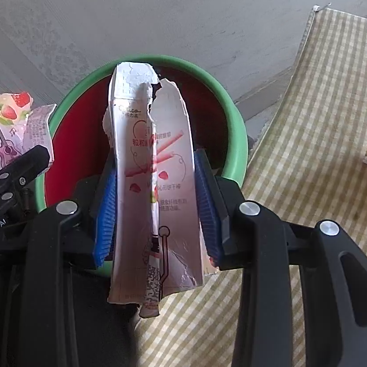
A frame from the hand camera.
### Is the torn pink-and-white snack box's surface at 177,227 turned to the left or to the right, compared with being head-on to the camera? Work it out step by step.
Normal (right, down, forward): x=0.17, y=-0.13, z=-0.98
Result: Right.

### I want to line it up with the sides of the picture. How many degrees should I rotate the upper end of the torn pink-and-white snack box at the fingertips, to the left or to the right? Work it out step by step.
Ends: upper 166,78; lower 185,295
Result: Turn it right by 5 deg.

